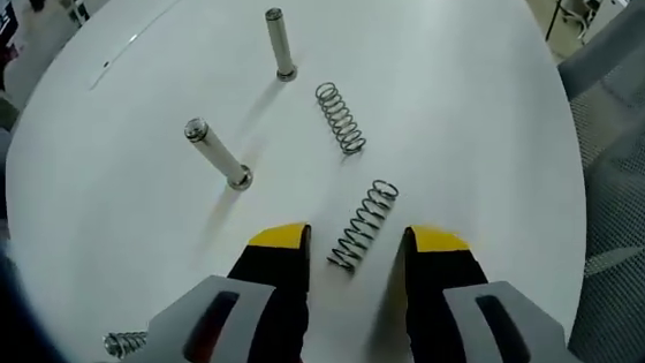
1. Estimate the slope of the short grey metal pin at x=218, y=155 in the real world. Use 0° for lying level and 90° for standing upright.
89°
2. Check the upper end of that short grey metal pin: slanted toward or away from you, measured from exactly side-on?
toward me
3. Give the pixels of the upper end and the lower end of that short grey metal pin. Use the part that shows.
x=189, y=121 and x=249, y=186
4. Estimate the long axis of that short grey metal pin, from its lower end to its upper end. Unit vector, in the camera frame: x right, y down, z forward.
x=-0.09, y=-0.34, z=-0.93
